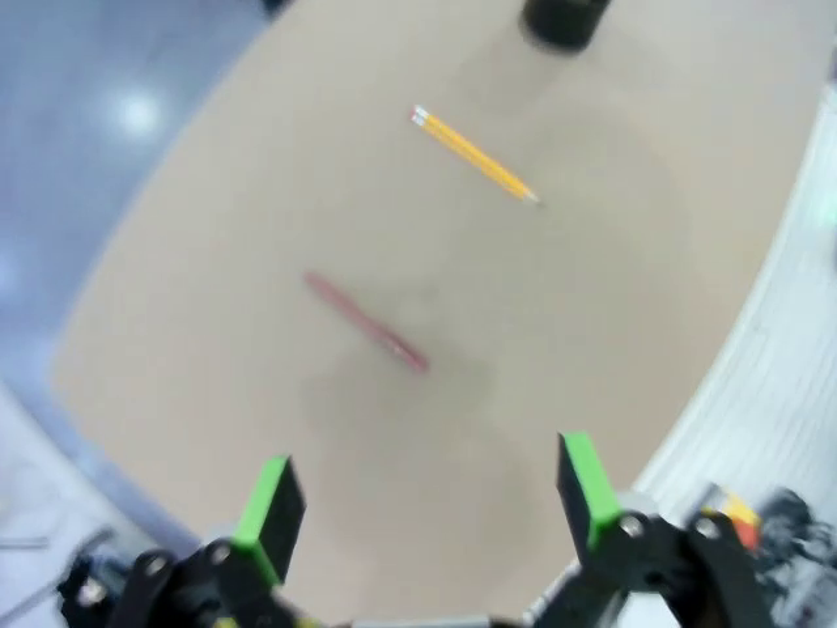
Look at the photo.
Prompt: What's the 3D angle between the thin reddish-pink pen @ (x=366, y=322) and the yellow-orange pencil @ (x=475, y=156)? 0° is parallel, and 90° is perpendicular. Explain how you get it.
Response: Ends: right (x=427, y=369); left (x=305, y=273)
Axis, left to right (right, down, forward): x=0.79, y=0.61, z=-0.04
Other ends: right (x=537, y=204); left (x=412, y=111)
Other axis, left to right: x=0.78, y=0.62, z=-0.03
Result: 1 degree

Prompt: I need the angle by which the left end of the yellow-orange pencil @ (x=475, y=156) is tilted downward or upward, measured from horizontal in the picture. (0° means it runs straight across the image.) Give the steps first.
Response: Ends: left (x=412, y=111); right (x=537, y=204)
Result: 37 degrees up

